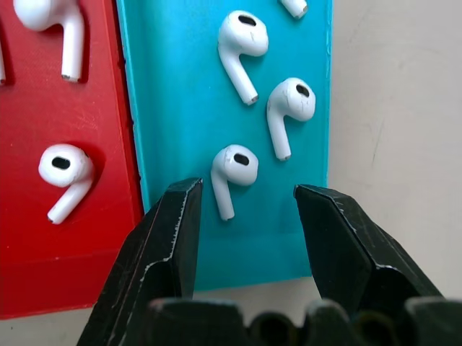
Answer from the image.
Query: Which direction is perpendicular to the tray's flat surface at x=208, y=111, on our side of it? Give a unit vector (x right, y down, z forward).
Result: [0.14, 0.19, -0.97]
